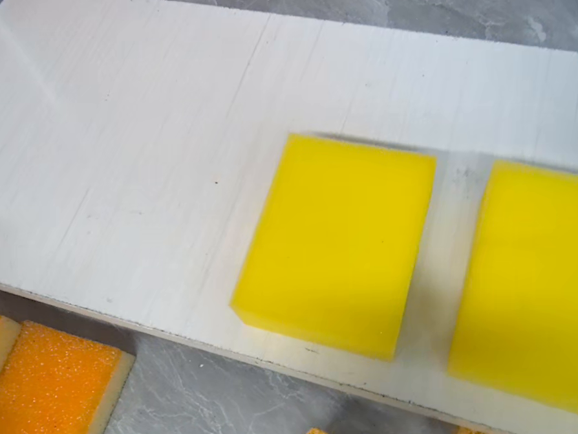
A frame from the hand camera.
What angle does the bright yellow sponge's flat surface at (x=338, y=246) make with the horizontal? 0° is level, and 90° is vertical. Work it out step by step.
Normal (right, down, forward): (-0.19, -0.49, -0.85)
Up: (-0.19, -0.51, -0.84)
Result: 1°
